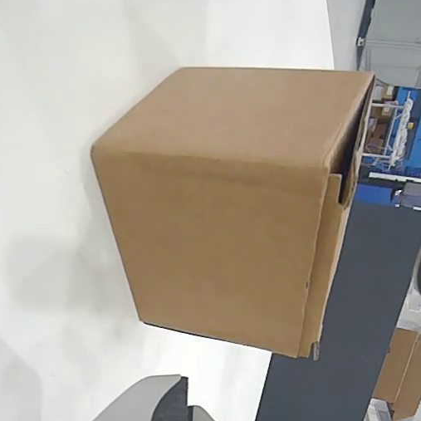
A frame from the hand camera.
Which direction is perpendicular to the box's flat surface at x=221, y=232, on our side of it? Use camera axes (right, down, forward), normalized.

x=-0.36, y=0.50, z=-0.79

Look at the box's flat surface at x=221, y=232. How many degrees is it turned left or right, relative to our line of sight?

Left by 24 deg

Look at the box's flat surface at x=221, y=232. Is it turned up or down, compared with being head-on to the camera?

Down

